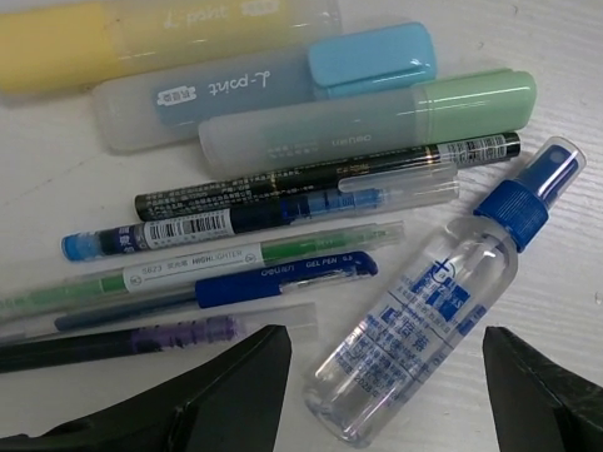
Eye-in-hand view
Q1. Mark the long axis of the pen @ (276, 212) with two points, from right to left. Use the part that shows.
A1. (458, 178) and (64, 253)

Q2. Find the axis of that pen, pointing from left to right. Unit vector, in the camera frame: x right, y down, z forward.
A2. [0.98, -0.20, -0.05]

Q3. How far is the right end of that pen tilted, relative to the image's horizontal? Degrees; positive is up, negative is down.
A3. 11

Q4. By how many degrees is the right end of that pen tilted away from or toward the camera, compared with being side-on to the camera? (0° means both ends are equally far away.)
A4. toward by 6 degrees

